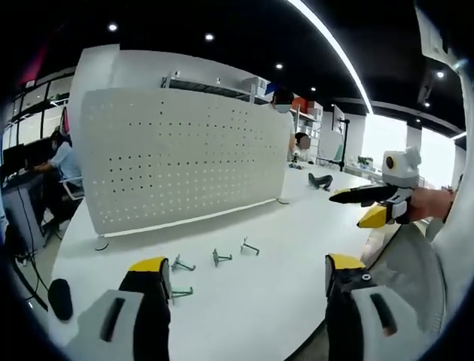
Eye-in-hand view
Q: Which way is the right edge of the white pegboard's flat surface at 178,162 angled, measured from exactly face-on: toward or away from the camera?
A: away from the camera
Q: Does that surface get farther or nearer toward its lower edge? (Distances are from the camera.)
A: farther
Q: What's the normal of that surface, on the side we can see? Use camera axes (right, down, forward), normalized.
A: (0.58, 0.28, -0.77)
